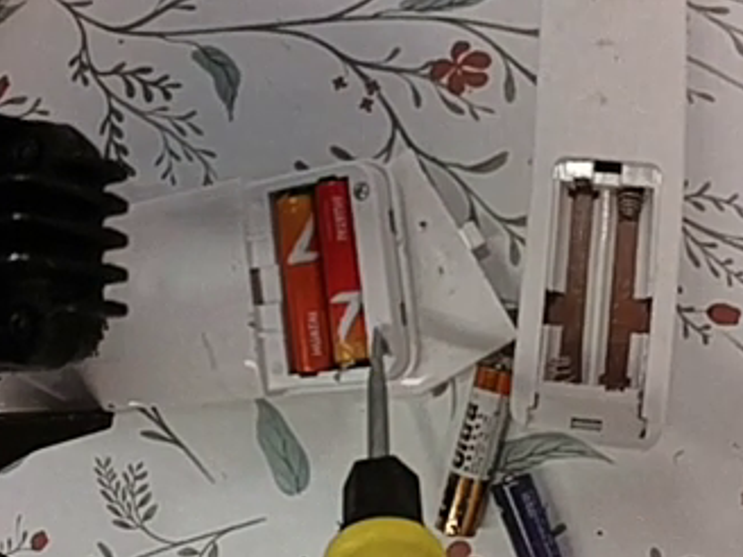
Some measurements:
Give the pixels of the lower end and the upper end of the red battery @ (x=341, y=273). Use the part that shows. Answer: (x=353, y=366) and (x=330, y=179)
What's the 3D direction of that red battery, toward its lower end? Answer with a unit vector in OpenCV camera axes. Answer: x=0.12, y=0.99, z=-0.08
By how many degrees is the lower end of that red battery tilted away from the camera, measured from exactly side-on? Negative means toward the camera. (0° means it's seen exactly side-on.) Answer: -5
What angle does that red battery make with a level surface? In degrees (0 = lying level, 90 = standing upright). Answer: 3 degrees.
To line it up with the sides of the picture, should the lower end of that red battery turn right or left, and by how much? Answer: Turn it 7 degrees left.
